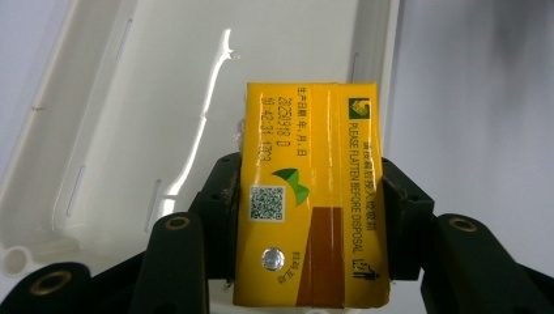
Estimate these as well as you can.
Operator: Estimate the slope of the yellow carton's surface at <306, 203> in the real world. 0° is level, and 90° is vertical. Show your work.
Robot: Normal (right, down, forward): x=-0.02, y=-0.27, z=-0.96
Up: x=-0.02, y=-0.19, z=-0.98
Result: 5°
